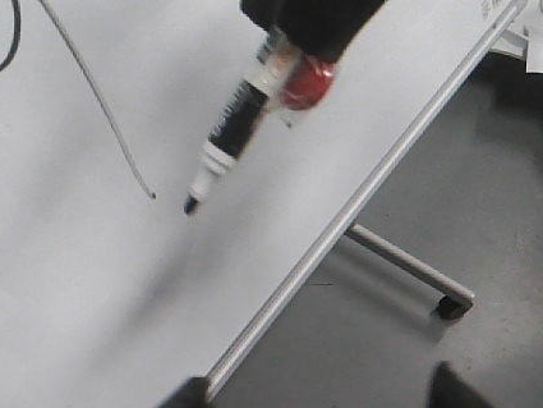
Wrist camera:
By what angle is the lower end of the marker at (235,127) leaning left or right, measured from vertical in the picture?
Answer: Left by 31°.
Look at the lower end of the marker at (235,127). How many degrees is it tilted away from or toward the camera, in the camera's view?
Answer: Away from the camera by 5°.
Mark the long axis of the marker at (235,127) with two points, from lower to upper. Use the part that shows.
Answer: (184,212) and (288,37)
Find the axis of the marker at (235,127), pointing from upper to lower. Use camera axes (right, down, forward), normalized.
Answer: [-0.53, 0.83, 0.15]
